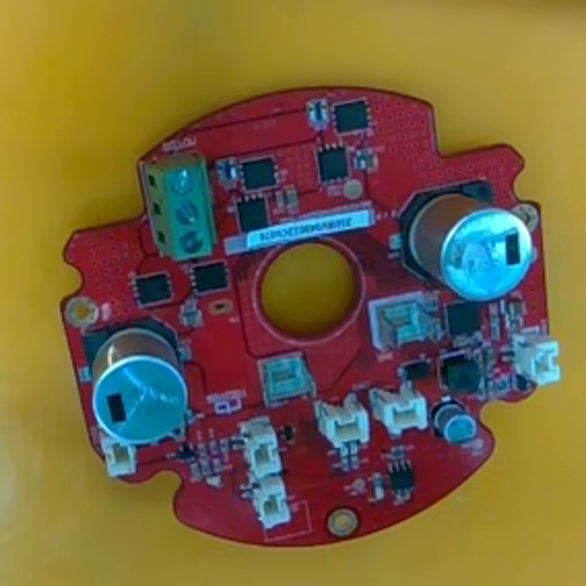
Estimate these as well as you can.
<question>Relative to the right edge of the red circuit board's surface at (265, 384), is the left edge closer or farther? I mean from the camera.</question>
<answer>closer</answer>
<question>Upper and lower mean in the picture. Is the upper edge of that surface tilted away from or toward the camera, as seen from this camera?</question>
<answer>toward</answer>
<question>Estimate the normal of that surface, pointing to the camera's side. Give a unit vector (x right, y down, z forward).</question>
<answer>x=0.26, y=0.33, z=-0.91</answer>
